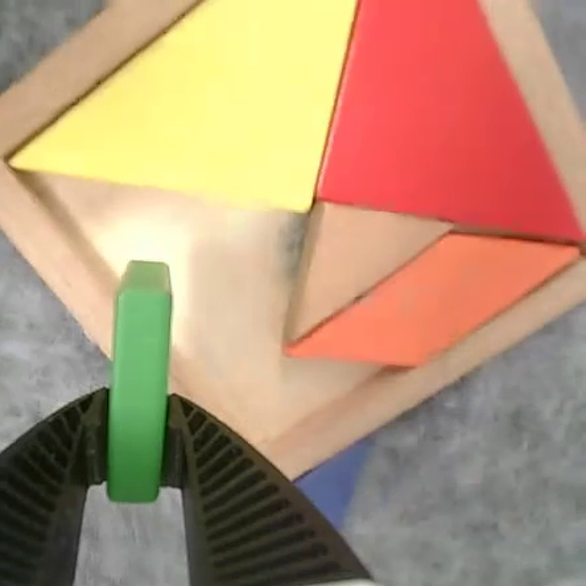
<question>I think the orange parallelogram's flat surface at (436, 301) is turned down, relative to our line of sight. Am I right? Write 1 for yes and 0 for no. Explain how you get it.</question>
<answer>Normal (right, down, forward): [0.27, 0.31, -0.91]
Result: 1</answer>
